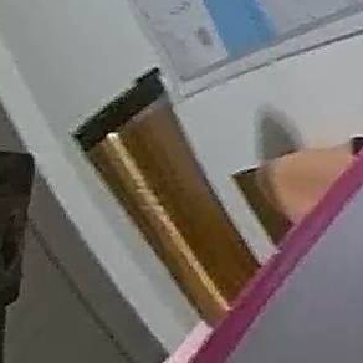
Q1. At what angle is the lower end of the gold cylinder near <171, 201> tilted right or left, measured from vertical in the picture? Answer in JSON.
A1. {"direction": "right", "degrees": 30}

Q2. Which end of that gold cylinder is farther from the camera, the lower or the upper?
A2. Lower.

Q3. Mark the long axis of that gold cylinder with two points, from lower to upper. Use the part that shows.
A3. <235, 305> and <115, 94>

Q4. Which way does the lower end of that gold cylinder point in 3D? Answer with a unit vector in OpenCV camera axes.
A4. [0.51, 0.82, 0.27]

